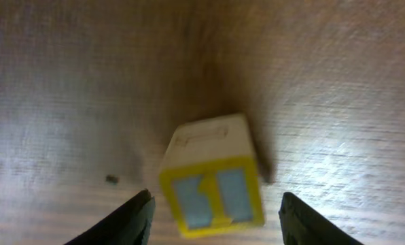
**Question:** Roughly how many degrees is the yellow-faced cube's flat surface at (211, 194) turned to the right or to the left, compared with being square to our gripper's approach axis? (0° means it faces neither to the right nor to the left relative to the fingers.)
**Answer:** 1° to the left

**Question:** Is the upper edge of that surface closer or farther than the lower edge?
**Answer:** closer

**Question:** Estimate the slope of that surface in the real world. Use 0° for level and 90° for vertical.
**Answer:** 3°

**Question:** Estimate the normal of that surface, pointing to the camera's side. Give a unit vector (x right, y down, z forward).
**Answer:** (-0.08, 0.35, -0.93)

